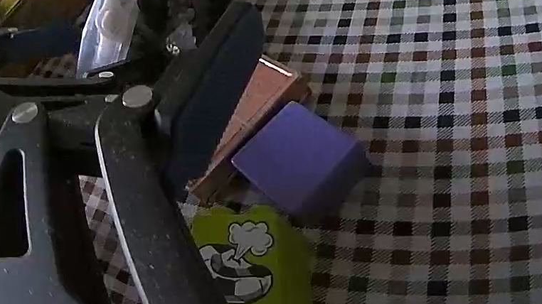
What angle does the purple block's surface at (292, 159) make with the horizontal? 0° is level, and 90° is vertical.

0°

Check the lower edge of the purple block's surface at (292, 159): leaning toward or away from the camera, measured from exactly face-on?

toward

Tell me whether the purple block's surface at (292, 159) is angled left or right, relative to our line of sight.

left

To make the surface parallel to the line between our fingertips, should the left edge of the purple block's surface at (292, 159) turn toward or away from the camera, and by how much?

turn it 8° toward the camera

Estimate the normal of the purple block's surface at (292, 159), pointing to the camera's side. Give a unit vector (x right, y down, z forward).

(-0.36, -0.44, -0.83)

